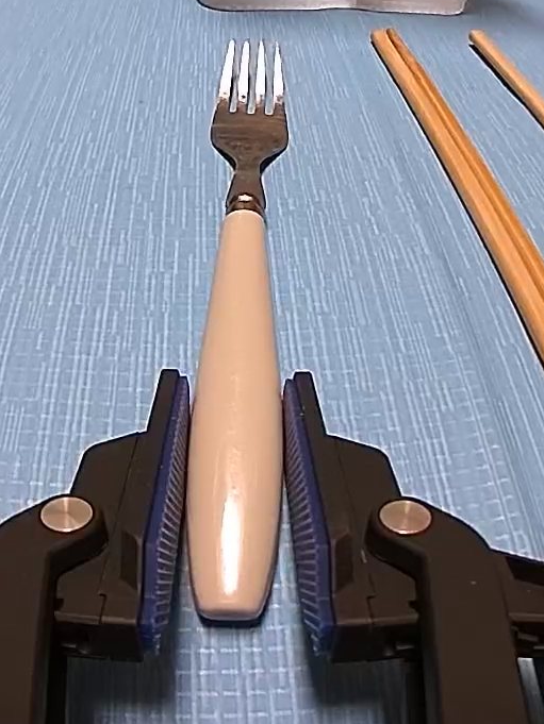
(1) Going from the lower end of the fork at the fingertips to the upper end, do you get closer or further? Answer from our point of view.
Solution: Further
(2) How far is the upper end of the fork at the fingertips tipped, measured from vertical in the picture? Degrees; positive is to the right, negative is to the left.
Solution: 2
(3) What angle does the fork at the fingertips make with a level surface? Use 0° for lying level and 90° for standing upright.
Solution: 3°
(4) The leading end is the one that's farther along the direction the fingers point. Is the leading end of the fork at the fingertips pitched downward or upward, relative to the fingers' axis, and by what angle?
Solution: Up by 23°
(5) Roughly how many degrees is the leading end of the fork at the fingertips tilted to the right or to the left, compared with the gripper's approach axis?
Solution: Right by 2°
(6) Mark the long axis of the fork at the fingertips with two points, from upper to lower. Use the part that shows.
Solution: x=251, y=41 and x=227, y=620
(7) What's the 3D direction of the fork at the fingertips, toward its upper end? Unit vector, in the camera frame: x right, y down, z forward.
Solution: (-0.01, -0.76, 0.65)
